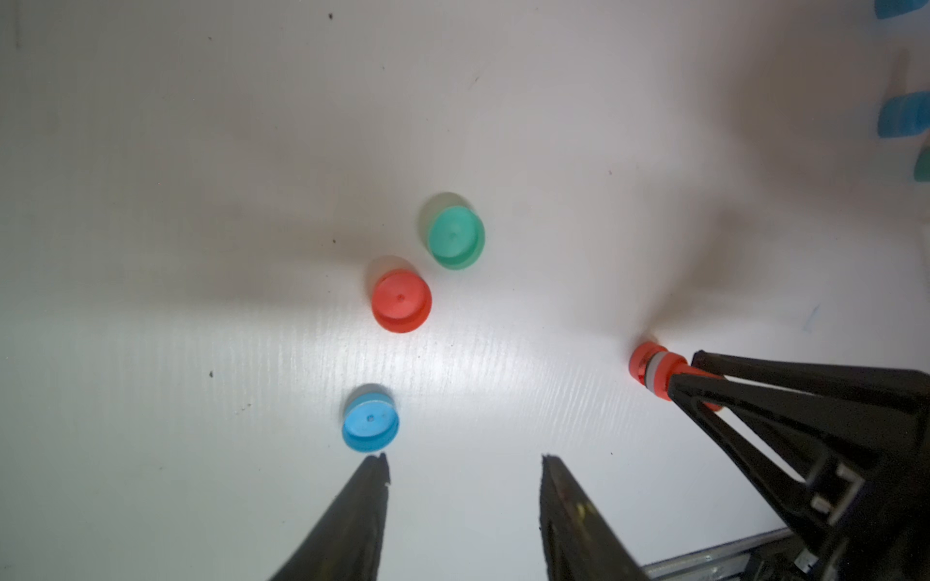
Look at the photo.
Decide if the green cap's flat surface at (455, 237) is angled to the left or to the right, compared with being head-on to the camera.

Right

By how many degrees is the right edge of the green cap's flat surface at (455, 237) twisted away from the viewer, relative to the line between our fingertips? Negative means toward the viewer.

18

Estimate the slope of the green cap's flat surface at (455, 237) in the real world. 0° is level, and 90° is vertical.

2°

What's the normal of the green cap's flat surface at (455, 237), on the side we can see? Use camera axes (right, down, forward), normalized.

(0.31, 0.25, -0.91)

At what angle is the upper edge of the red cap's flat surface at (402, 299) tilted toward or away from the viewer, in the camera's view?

Toward by 15°

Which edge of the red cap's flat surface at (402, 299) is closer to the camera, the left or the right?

Left

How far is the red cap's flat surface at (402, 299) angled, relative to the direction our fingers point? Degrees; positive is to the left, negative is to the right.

-19

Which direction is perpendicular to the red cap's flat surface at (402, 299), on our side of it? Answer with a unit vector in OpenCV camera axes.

(0.32, 0.23, -0.92)

